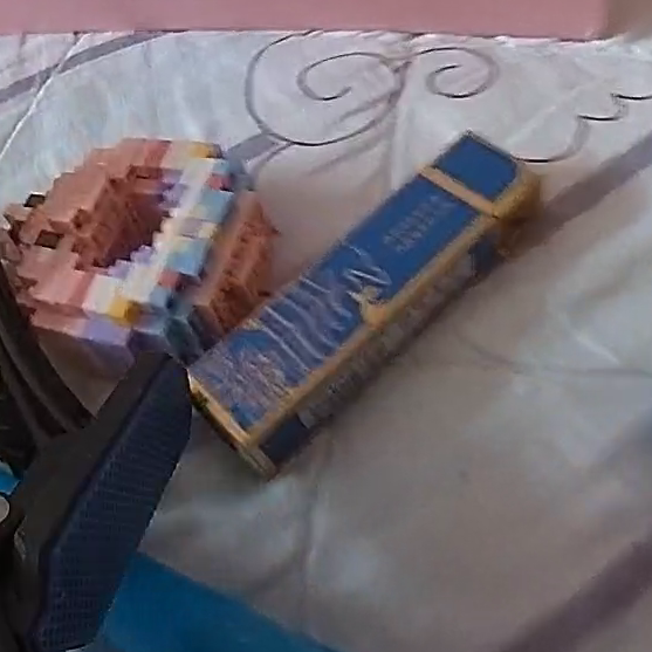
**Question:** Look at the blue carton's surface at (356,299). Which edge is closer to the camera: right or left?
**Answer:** The right edge.

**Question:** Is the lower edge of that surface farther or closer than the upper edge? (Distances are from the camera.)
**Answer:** Closer.

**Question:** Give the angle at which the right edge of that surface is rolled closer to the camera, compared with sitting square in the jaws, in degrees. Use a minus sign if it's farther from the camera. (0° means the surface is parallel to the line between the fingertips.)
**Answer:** 3

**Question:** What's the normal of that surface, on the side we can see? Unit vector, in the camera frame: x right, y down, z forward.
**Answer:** (-0.17, -0.46, -0.87)

